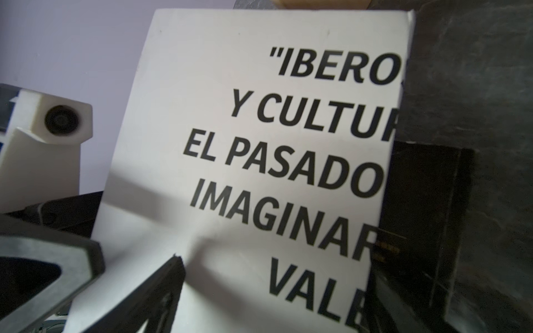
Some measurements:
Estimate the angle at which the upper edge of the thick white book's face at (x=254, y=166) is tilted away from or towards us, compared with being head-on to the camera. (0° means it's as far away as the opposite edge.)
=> 4 degrees away from us
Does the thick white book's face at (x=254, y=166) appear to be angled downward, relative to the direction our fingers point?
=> no
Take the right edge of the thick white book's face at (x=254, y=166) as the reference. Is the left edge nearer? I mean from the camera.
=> no
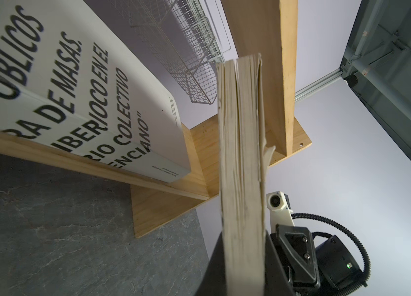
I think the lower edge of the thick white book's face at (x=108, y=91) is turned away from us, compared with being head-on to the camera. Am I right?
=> no
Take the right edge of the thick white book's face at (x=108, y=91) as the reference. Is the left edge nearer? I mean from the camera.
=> yes
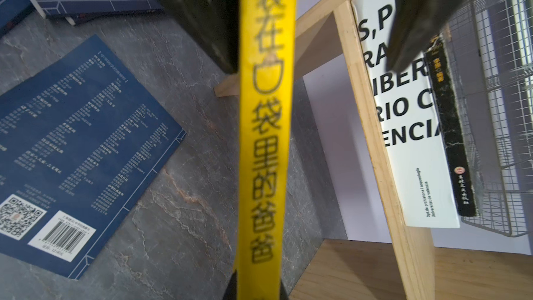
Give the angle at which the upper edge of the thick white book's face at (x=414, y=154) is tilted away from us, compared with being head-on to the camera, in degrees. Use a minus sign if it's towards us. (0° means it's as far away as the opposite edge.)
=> -14
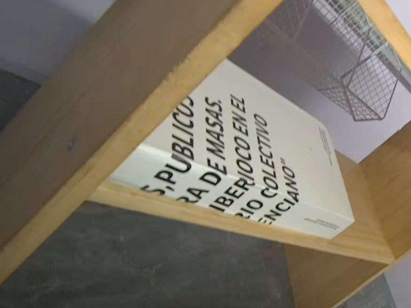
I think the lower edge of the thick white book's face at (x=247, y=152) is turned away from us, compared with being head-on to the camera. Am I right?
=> no
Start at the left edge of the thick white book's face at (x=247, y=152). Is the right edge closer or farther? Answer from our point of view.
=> farther
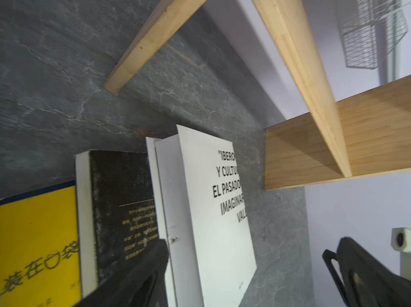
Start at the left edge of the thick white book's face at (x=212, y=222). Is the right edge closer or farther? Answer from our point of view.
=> farther
